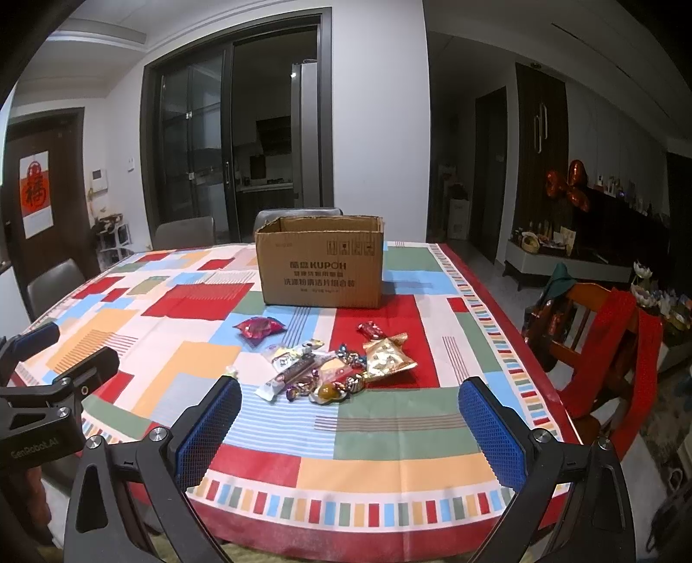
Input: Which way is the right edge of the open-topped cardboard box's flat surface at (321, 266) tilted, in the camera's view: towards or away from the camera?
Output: towards the camera
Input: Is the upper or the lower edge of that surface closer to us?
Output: the upper edge
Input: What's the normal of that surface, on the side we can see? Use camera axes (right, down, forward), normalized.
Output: [-0.11, 0.44, -0.89]
